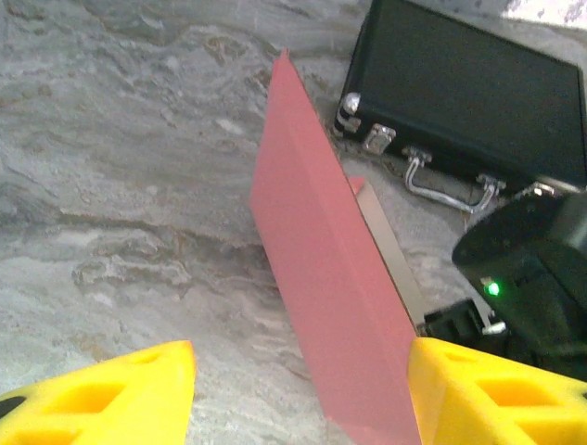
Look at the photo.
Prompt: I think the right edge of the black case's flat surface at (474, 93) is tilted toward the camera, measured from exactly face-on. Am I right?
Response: no

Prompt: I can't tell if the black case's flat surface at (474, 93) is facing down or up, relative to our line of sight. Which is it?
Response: up

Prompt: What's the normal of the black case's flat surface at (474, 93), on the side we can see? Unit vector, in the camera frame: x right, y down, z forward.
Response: (0.18, -0.36, -0.92)

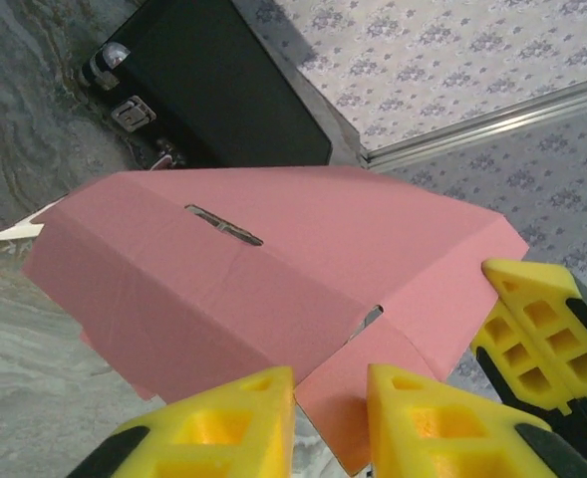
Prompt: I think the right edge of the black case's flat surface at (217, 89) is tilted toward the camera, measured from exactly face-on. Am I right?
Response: no

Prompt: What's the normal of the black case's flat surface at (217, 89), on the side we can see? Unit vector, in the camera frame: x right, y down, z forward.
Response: (0.79, -0.17, -0.60)

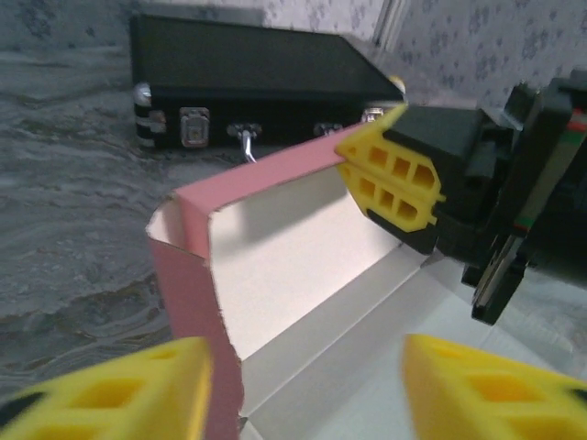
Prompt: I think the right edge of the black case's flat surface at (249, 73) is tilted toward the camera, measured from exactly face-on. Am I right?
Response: no

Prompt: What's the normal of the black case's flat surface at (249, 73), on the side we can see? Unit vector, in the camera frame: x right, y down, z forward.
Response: (0.19, -0.69, -0.70)

